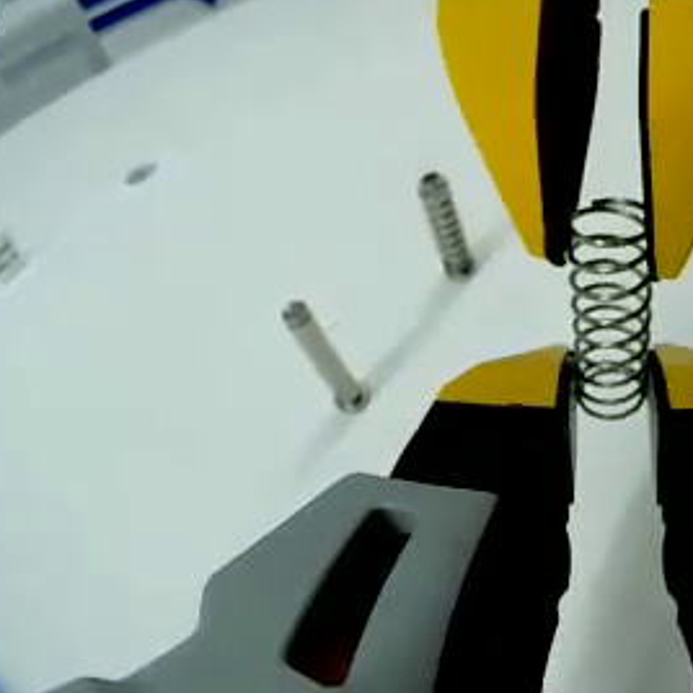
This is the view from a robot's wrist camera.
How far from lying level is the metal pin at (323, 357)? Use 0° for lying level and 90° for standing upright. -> 89°
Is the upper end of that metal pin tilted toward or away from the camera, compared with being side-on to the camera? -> Toward
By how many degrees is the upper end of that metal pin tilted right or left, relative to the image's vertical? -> Left by 35°
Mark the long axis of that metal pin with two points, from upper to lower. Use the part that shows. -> (288, 303) and (361, 409)
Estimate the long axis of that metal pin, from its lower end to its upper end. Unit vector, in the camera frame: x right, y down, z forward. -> [-0.37, -0.60, -0.71]
